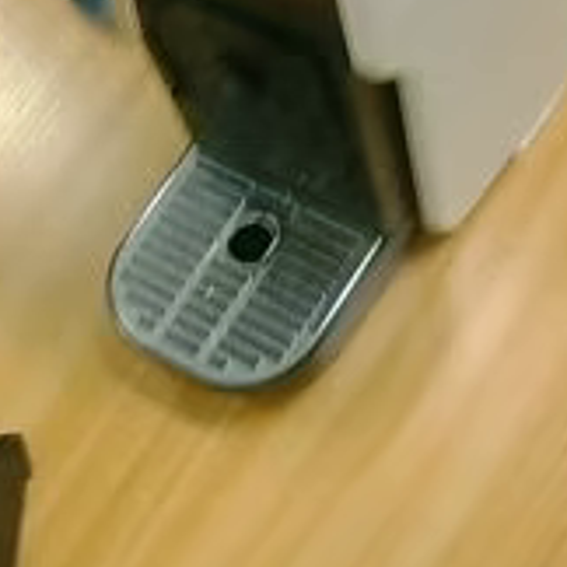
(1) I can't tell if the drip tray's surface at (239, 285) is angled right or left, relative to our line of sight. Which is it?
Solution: left
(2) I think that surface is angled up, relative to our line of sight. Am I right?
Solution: yes
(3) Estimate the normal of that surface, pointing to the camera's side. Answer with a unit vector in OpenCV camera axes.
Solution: [-0.21, -0.48, -0.85]
